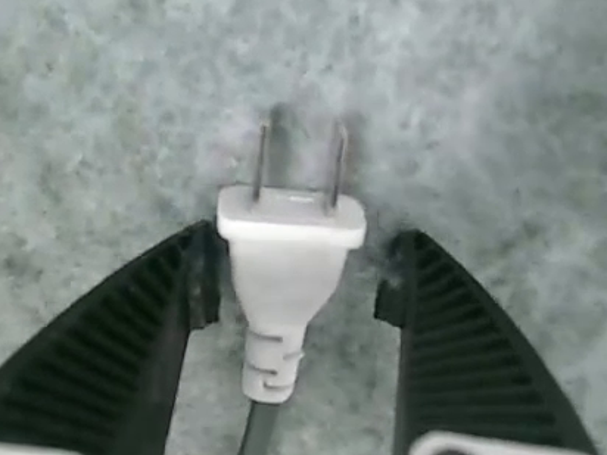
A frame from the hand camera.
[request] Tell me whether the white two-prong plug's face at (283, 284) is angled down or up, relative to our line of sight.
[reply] Down.
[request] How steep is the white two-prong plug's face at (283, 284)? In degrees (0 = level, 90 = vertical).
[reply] 7 degrees.
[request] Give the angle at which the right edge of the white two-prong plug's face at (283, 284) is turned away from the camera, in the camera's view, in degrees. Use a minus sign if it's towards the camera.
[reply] 0
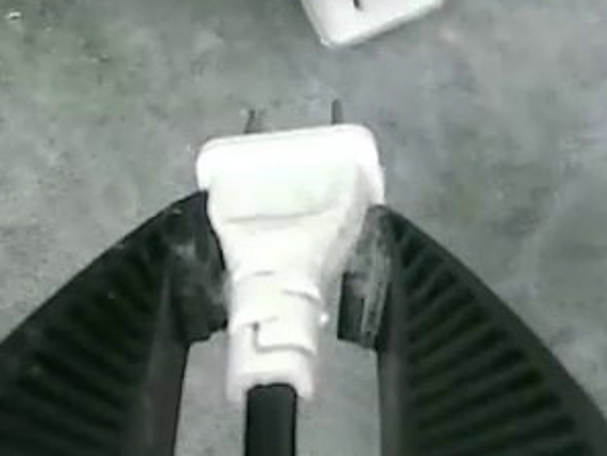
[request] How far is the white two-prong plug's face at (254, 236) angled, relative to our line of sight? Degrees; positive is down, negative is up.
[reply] -29
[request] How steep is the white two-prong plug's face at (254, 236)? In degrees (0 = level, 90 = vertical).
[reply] 48 degrees.
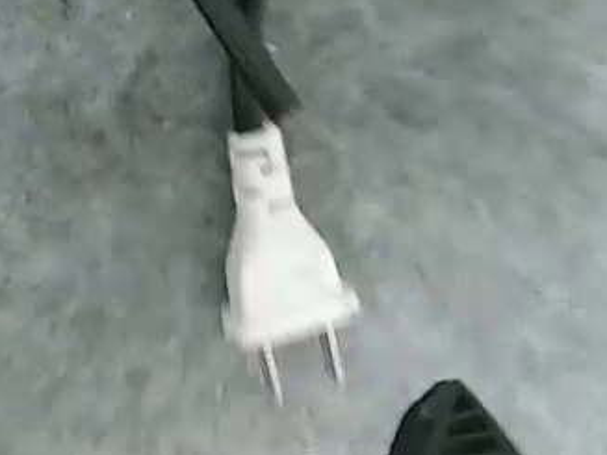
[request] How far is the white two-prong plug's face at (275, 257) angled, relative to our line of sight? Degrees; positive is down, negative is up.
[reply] 20
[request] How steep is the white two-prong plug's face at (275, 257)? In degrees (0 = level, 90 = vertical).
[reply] 6 degrees.
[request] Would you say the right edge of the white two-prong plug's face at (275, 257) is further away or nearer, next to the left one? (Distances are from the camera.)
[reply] Further away.
